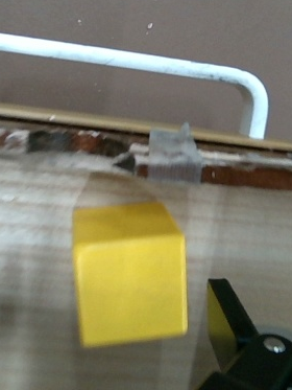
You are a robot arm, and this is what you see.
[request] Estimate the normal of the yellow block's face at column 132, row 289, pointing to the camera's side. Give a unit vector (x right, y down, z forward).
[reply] x=0.16, y=0.24, z=-0.96
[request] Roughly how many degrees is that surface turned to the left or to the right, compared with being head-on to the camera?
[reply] Right by 8 deg
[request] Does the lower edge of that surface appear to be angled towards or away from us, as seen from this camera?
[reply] Away
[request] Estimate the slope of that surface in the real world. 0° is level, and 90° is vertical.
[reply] 7 deg
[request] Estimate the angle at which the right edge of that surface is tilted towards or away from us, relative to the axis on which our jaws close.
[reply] Away by 5 deg
